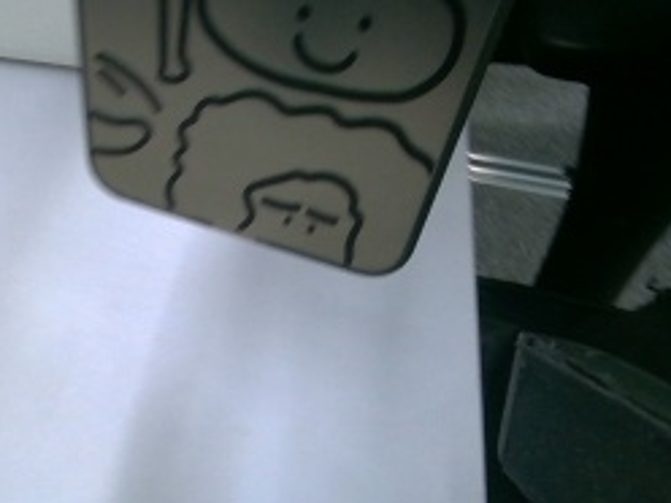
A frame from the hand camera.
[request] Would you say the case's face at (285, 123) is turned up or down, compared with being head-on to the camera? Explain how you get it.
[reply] Normal (right, down, forward): [-0.22, 0.54, -0.81]
Result: down
